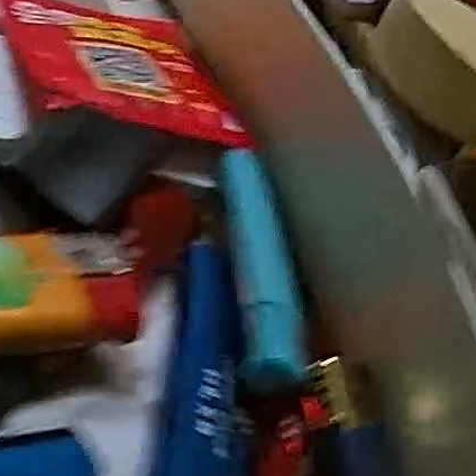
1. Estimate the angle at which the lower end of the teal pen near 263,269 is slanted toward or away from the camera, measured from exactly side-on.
Toward by 43°
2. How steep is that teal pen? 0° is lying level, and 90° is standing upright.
4°
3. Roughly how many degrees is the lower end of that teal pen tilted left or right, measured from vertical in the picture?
Right by 9°
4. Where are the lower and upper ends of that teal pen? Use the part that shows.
279,392 and 238,148
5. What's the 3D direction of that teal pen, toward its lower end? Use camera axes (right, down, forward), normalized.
x=0.10, y=0.70, z=-0.70
